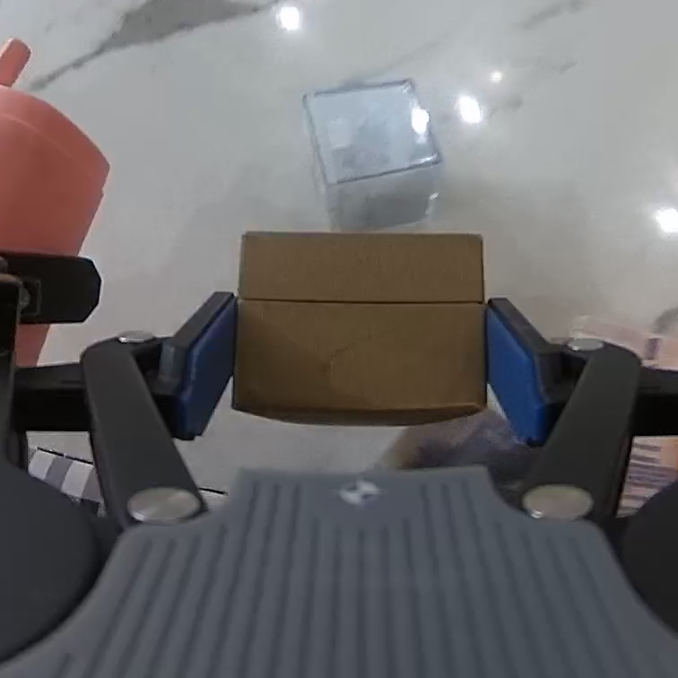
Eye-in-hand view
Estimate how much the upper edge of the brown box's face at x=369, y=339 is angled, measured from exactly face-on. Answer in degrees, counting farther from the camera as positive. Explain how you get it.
Normal (right, down, forward): x=-0.06, y=-0.19, z=-0.98
Result: 11
